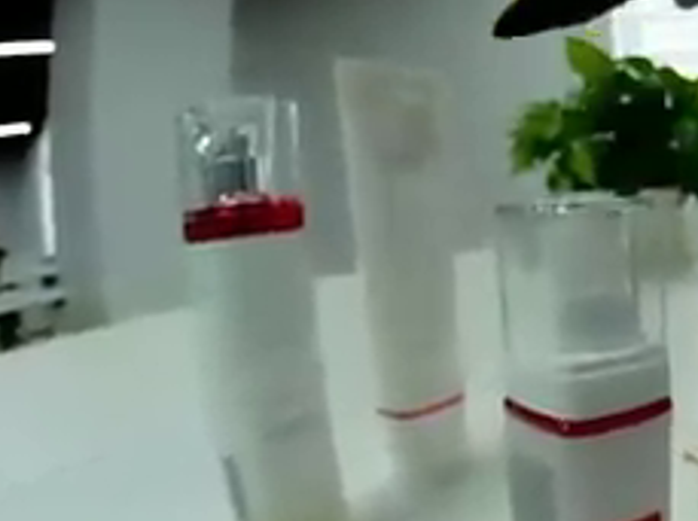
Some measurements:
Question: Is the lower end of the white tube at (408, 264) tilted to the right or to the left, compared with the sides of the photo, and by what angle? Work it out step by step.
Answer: Ends: lower (432, 476); upper (393, 53)
Result: 5° to the right.

